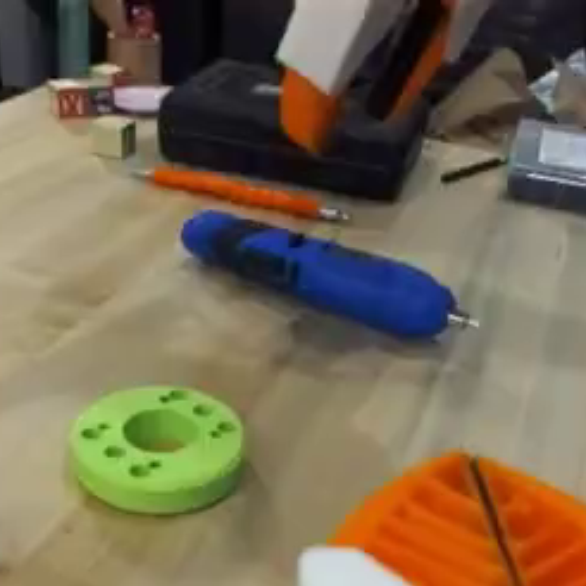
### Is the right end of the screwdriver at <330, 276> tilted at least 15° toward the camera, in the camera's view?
Yep.

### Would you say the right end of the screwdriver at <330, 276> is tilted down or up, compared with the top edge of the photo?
Down.

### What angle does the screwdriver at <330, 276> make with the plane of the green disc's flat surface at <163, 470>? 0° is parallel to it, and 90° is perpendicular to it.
2°.

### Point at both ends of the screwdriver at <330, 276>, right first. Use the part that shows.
<476, 327> and <184, 226>

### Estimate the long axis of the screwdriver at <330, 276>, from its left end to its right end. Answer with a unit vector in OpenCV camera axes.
[0.83, 0.30, -0.47]

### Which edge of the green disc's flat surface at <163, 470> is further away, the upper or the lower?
The upper edge.

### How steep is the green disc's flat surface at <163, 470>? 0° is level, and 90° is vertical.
1°.

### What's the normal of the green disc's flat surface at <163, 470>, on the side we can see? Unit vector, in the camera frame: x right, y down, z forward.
[0.10, -0.88, -0.46]

